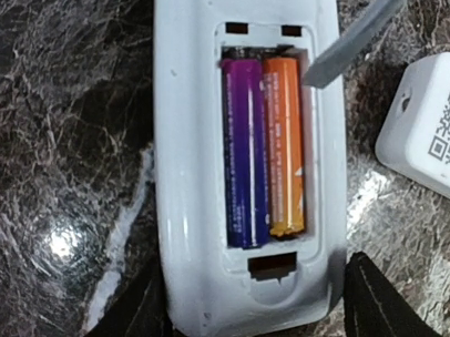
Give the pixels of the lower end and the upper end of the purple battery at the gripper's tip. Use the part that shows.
(250,247) and (242,59)
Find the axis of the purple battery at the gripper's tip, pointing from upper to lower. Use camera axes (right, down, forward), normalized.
(0.04, 0.99, 0.10)
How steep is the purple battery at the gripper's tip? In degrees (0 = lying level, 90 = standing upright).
1°
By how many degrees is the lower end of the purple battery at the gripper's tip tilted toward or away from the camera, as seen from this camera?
4° away
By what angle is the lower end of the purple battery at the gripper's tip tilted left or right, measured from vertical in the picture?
3° right
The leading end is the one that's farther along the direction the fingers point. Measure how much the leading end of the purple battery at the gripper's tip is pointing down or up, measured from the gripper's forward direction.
58° up
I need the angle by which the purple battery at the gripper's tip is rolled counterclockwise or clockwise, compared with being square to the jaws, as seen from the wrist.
2° counterclockwise
